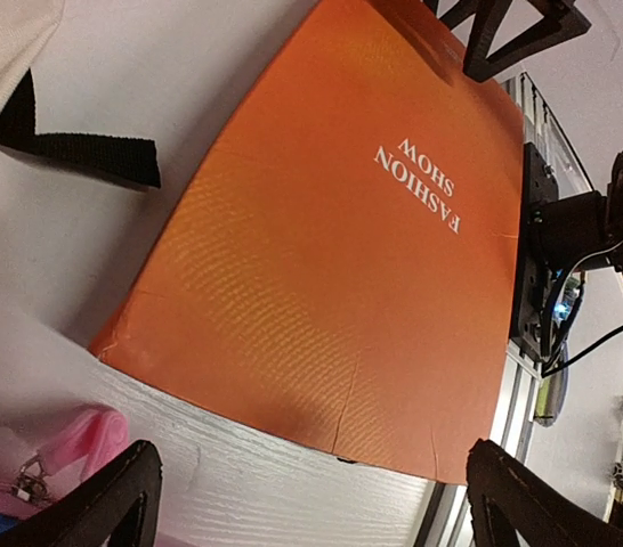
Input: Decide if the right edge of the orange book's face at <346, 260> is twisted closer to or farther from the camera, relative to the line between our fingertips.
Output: Farther.
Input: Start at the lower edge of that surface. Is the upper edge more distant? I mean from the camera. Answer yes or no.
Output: Yes.
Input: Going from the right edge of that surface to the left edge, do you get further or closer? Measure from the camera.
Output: Closer.
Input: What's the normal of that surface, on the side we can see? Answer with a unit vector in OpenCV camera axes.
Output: (0.54, -0.17, -0.82)
